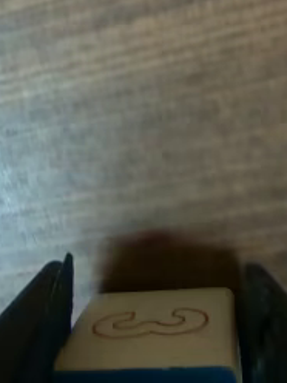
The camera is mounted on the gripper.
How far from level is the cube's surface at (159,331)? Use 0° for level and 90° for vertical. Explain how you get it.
Normal (right, down, forward): [-0.08, -0.98, -0.17]
Up: [-0.21, 0.18, -0.96]
Result: 90°
